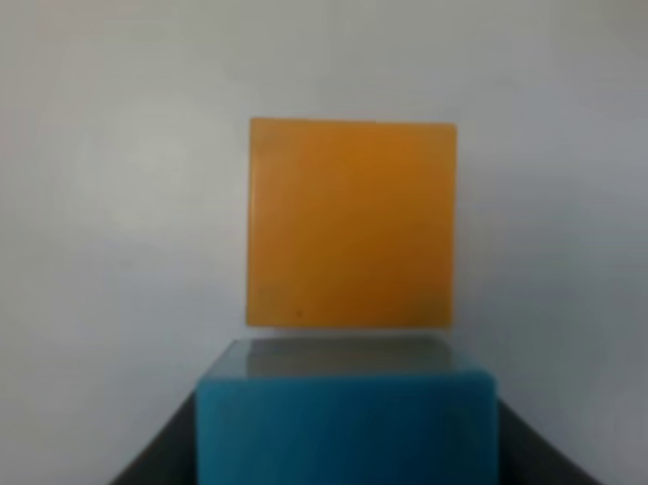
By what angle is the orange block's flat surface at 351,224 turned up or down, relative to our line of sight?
up by 2°

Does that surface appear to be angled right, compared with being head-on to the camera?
yes

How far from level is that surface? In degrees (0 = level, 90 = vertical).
0°

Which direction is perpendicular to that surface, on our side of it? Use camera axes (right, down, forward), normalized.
(0.11, 0.00, -0.99)

